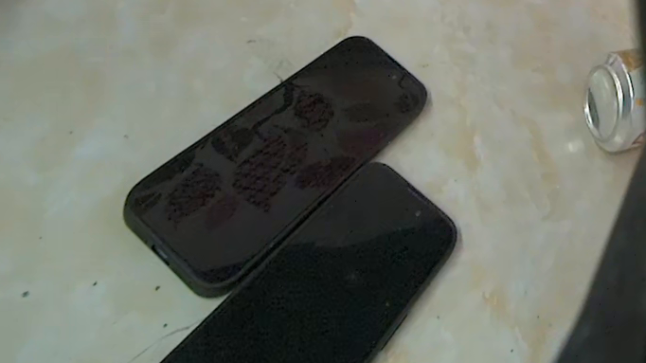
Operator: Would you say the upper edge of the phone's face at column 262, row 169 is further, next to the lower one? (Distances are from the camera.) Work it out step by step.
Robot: Normal (right, down, forward): x=0.16, y=-0.53, z=-0.84
Result: Yes
